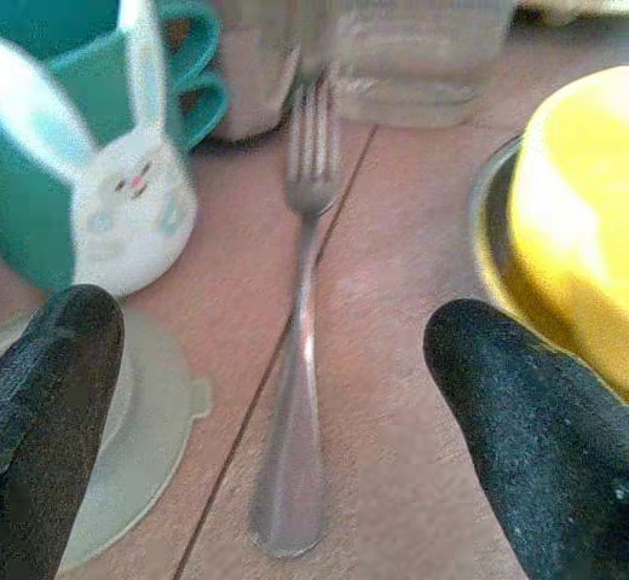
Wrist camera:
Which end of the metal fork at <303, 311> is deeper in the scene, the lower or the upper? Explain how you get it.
Ends: lower <286, 557>; upper <318, 72>
Axis, upper to lower (right, down, forward): [-0.04, 0.78, -0.62]
Result: Upper.

